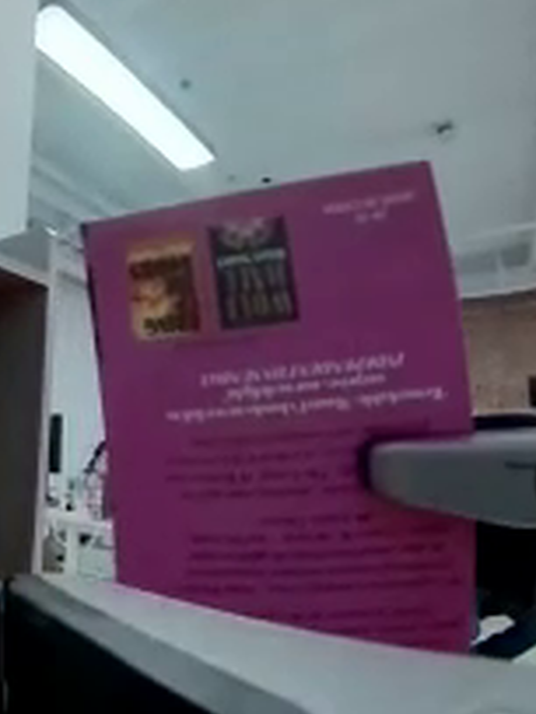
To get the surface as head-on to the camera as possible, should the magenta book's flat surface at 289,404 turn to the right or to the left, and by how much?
0 deg
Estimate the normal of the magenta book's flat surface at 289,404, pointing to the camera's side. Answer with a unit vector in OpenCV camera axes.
[-0.03, -0.03, -1.00]
